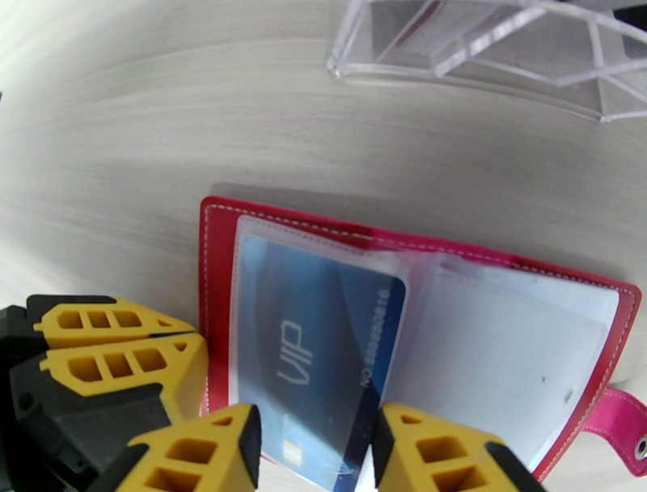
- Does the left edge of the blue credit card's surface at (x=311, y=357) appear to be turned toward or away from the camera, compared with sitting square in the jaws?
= away from the camera
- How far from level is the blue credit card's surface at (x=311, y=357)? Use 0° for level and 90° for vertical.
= 10°
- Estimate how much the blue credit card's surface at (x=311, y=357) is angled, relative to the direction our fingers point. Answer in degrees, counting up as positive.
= 20
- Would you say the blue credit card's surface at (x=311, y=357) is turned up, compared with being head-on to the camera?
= no
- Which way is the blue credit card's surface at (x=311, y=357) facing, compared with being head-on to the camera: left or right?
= left
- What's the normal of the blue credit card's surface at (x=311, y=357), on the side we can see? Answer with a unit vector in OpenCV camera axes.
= (-0.42, 0.11, -0.90)
